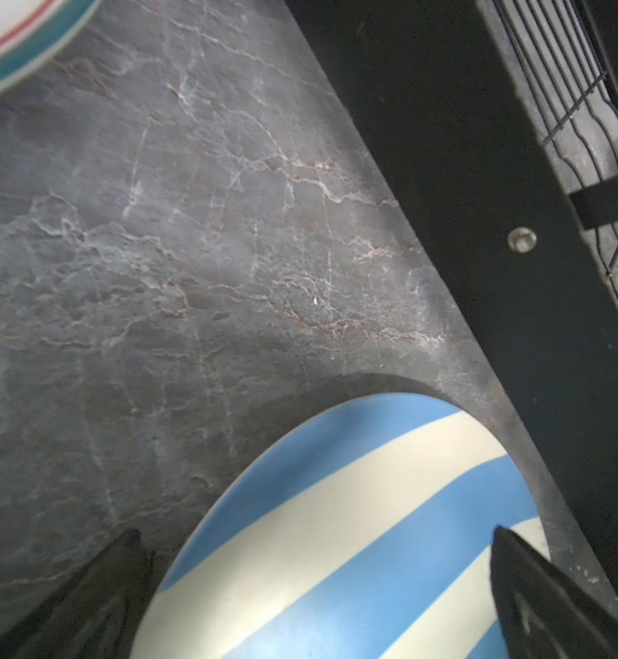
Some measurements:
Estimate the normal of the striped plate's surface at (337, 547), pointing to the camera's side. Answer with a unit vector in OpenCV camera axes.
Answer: [0.52, -0.15, -0.84]
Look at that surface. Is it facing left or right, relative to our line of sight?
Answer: Right
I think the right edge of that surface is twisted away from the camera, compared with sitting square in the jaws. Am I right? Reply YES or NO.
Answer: YES
